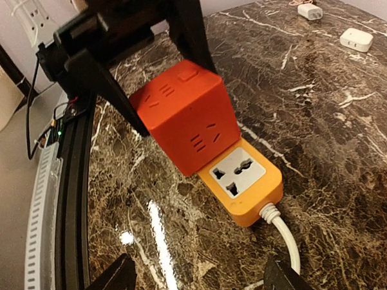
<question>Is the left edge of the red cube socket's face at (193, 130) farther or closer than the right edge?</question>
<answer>Closer.</answer>
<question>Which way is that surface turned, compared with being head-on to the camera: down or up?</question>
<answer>Down.</answer>
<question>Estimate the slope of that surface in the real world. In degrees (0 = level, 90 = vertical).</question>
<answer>88 deg.</answer>
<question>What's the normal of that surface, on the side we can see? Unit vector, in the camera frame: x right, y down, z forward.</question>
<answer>[0.48, 0.55, -0.69]</answer>
